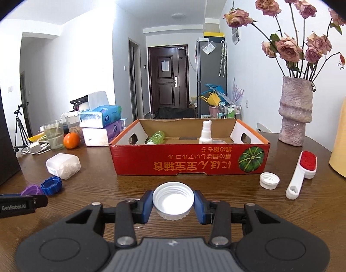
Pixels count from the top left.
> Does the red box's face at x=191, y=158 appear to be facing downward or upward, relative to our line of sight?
Downward.
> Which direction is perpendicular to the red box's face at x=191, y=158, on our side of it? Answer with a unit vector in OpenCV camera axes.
[-0.05, 0.37, -0.93]
